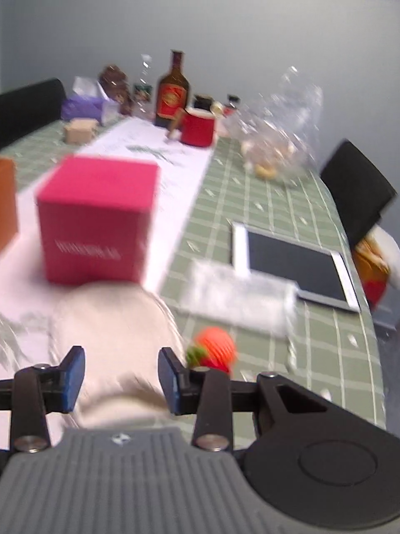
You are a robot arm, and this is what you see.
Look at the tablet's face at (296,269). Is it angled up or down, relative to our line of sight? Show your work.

Normal (right, down, forward): x=0.22, y=-0.74, z=-0.63
Result: Up.

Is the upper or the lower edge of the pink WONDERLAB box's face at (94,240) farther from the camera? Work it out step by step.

Normal (right, down, forward): x=0.03, y=0.64, z=-0.77
Result: Lower.

